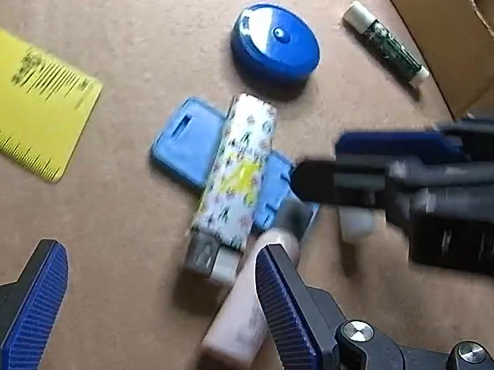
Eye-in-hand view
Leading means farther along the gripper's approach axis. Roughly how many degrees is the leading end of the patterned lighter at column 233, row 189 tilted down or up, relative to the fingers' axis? Up by 47°.
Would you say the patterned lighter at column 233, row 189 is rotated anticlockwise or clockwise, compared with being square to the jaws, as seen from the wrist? Clockwise.
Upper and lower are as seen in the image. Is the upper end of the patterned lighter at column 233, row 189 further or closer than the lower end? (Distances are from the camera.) Further.
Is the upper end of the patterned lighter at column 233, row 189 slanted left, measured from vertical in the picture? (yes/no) No.
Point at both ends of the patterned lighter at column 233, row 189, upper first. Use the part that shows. column 260, row 98 and column 203, row 279
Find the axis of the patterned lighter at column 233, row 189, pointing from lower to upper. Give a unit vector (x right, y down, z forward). x=0.26, y=-0.87, z=0.41
